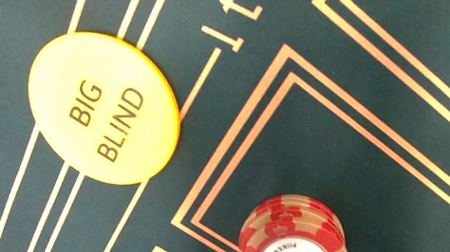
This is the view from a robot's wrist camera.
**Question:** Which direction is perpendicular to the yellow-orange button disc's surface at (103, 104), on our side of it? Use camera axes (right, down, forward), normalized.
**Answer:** (-0.21, 0.24, -0.95)

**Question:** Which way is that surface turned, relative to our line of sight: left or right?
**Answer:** Left.

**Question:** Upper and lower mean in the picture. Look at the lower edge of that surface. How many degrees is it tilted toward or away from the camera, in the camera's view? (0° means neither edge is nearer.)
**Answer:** 14° away from the camera.

